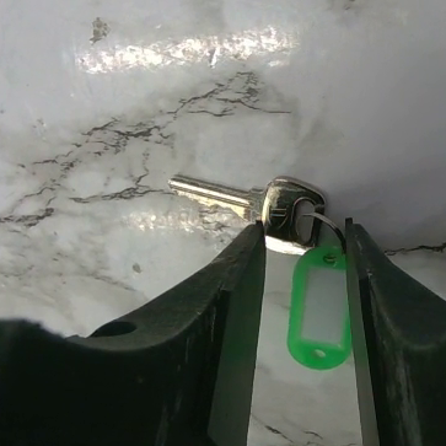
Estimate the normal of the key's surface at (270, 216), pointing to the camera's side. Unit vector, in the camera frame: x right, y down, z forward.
[-0.44, 0.39, -0.81]
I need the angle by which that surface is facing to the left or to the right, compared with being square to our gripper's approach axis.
18 deg to the left.
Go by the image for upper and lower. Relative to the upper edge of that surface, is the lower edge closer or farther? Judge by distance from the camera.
Farther.
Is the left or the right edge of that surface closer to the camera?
The right edge.
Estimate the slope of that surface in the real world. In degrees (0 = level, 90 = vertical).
3 deg.
